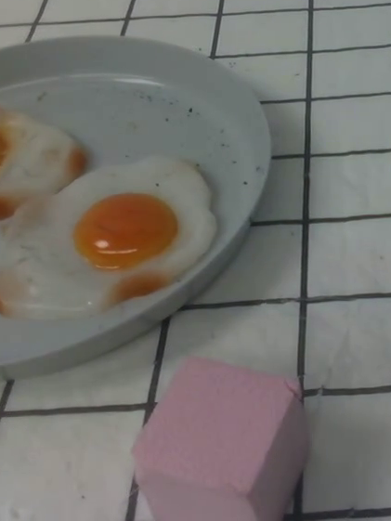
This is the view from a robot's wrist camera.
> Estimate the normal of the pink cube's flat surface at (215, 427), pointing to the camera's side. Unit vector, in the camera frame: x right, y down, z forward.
[-0.20, -0.64, -0.74]
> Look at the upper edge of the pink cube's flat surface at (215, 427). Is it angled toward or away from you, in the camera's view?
Away
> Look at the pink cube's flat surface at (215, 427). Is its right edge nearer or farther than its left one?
Nearer
